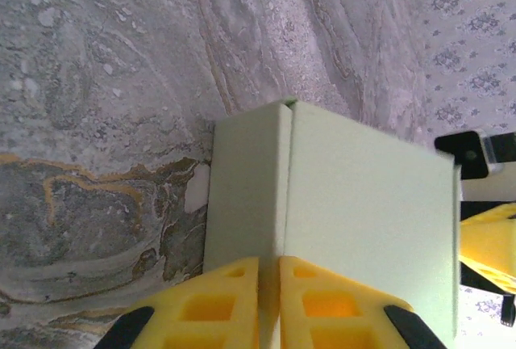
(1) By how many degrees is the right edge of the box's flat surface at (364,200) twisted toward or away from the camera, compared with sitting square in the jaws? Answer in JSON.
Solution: {"direction": "away", "degrees": 41}
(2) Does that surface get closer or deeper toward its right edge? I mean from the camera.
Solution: deeper
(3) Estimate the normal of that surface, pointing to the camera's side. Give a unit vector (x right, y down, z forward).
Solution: [0.63, -0.01, -0.78]
